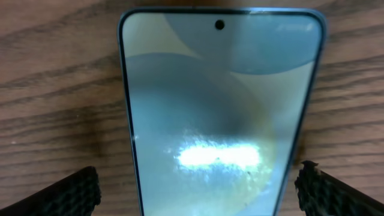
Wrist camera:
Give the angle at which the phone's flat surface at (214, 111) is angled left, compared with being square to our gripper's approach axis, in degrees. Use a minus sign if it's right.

3

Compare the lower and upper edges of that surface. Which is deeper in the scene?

The lower edge

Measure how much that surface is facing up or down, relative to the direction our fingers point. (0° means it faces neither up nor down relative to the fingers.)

Up by 2°

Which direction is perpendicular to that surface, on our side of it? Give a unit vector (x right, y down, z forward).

x=-0.06, y=0.40, z=-0.91

